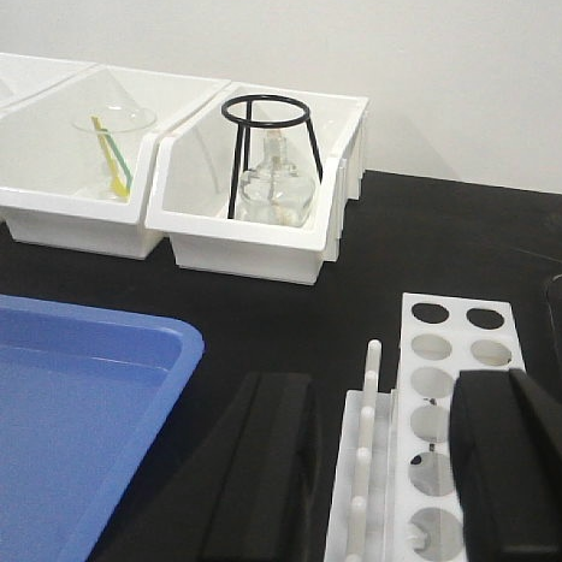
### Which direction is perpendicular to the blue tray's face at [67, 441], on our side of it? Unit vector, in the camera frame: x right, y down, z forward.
(-0.03, -0.81, -0.58)

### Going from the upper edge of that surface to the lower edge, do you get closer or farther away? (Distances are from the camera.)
Closer.

